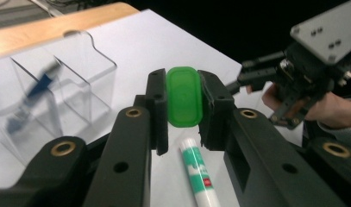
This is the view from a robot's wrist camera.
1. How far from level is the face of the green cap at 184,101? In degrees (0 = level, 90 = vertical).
42°
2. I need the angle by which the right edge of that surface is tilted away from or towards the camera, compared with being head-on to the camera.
away by 6°
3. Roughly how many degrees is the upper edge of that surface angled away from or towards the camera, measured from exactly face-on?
away by 3°
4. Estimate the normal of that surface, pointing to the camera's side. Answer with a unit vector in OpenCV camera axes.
(0.06, -0.05, -1.00)
